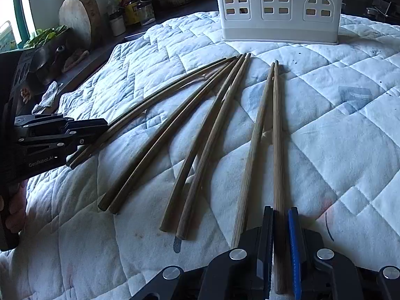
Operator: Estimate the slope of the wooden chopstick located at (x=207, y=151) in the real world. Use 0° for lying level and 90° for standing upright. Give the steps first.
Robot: Ends: upper (x=250, y=53); lower (x=176, y=252)
Axis, lower to upper (right, down, forward): x=0.31, y=-0.76, z=0.57
Up: x=-0.29, y=-0.65, z=-0.70
Result: 0 degrees
